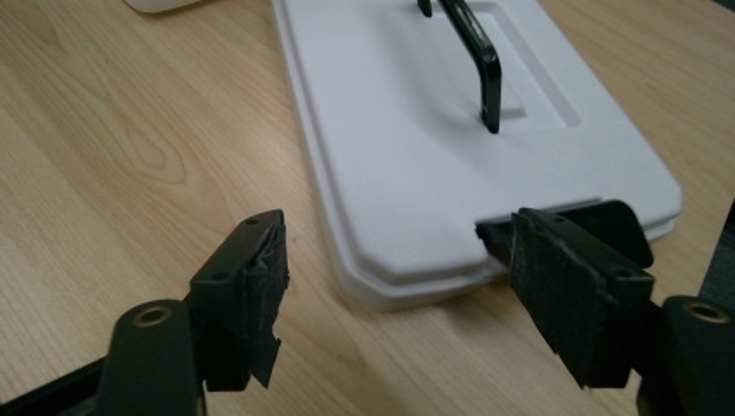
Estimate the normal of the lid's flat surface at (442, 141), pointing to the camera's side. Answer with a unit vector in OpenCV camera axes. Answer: (0.15, -0.50, -0.85)
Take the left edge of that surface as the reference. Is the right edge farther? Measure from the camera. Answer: yes
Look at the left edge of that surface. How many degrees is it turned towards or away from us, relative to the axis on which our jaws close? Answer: 8° towards us
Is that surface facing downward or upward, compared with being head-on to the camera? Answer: upward
